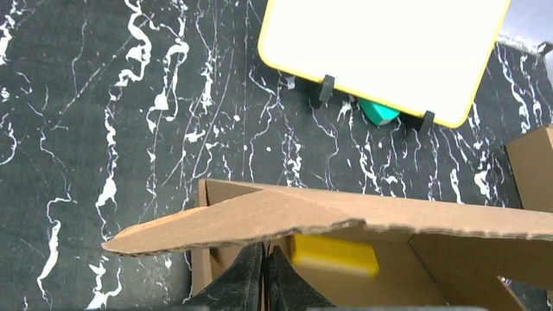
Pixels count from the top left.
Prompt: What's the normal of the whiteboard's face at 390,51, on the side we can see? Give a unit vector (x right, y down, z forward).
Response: (0.26, 0.12, -0.96)

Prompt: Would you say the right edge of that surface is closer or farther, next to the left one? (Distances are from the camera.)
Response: farther

